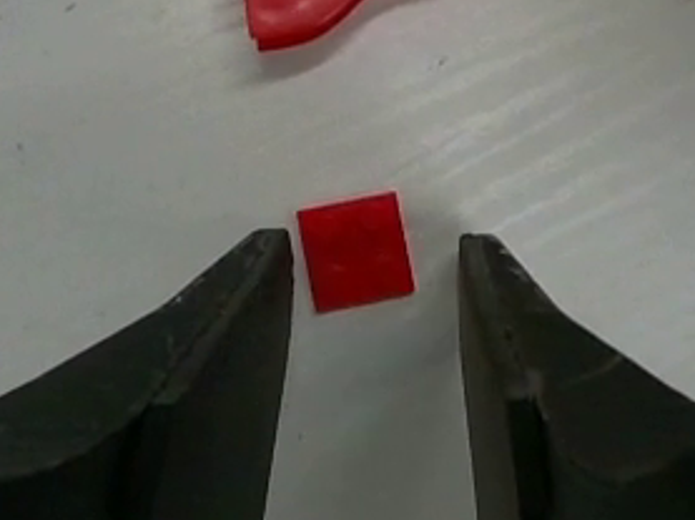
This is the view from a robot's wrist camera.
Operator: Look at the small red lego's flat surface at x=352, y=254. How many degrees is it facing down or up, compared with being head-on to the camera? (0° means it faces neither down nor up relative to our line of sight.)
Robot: Down by 4°
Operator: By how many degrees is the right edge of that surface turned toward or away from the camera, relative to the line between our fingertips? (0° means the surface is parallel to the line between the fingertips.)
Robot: Toward by 1°
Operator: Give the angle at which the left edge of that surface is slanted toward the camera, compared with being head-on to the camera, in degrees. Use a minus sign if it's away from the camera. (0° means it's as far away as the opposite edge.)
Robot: -5
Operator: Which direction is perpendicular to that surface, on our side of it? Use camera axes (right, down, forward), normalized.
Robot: x=-0.09, y=0.07, z=-0.99
